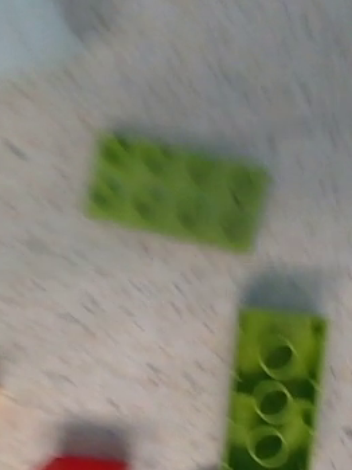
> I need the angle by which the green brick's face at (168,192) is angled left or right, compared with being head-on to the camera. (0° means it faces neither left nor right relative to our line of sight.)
10 deg left
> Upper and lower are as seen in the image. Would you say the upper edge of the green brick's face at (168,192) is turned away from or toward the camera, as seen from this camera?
away
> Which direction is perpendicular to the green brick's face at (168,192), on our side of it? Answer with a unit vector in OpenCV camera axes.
[-0.15, -0.09, -0.98]
